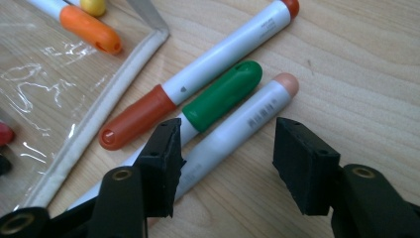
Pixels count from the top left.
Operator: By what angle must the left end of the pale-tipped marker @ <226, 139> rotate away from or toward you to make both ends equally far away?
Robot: turn it 1° away from me
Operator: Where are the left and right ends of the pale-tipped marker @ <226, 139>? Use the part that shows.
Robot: <168, 191> and <283, 86>
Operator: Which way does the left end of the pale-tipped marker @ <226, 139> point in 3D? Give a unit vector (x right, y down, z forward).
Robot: x=-0.74, y=0.68, z=-0.02
